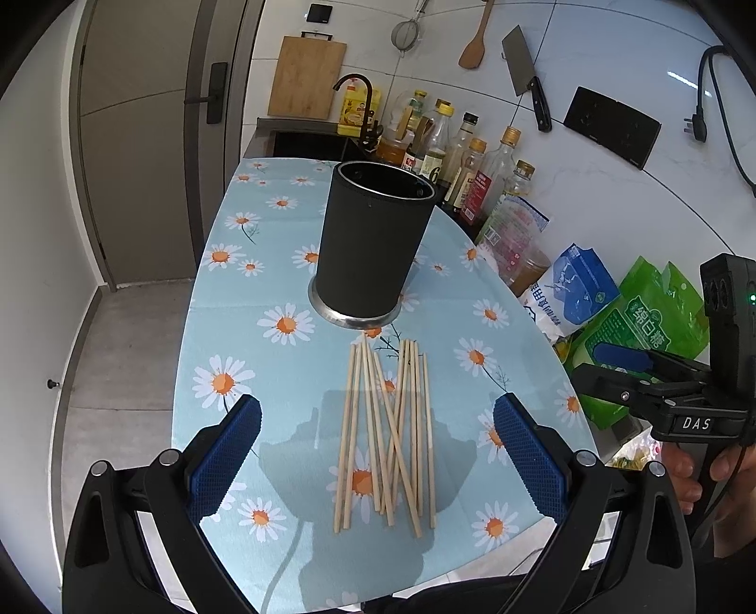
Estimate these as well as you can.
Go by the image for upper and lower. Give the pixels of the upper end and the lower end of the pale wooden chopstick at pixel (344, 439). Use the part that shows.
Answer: (353, 344) and (336, 533)
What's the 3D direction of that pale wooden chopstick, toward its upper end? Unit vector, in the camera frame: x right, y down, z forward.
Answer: (0.03, -0.68, 0.73)
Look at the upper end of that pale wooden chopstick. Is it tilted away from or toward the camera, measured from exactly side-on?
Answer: away from the camera
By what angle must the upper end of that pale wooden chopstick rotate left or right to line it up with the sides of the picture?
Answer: turn it left by 5 degrees
